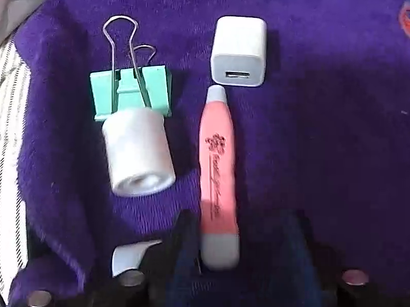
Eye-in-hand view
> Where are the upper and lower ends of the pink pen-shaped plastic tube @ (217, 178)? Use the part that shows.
(214, 85) and (221, 270)
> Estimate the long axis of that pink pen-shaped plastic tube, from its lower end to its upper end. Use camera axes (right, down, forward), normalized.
[-0.02, -0.92, 0.40]
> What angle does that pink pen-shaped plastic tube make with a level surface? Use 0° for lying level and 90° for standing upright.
0°
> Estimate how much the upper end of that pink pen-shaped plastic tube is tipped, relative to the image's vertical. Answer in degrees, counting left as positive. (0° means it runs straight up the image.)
2
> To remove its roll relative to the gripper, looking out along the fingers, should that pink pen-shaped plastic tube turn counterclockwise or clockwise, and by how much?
Turn it 5° clockwise
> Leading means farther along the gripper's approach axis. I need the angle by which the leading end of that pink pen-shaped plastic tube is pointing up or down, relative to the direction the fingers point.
48° up
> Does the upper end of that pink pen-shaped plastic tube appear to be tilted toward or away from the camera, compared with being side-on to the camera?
Away
